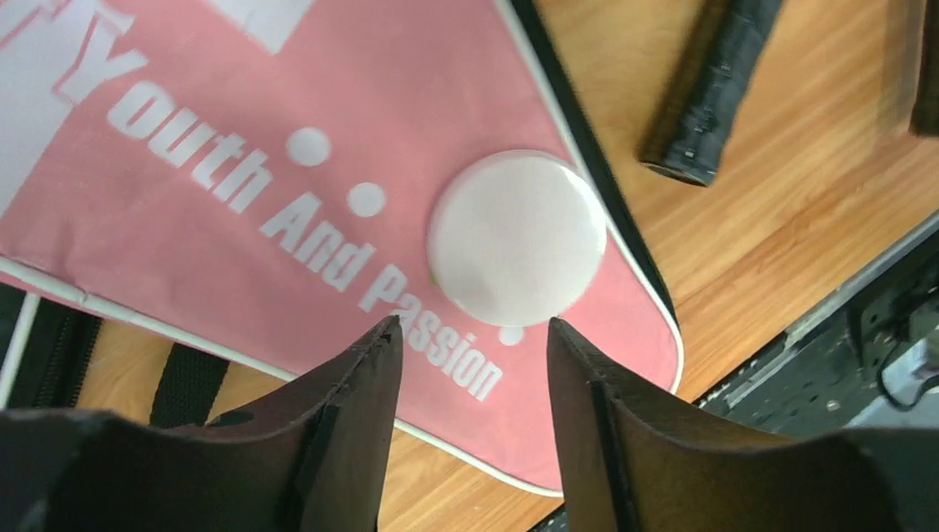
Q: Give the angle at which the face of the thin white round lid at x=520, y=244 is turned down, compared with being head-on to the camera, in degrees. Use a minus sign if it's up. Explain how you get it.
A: Normal (right, down, forward): [0.30, 0.33, -0.89]
Result: 18
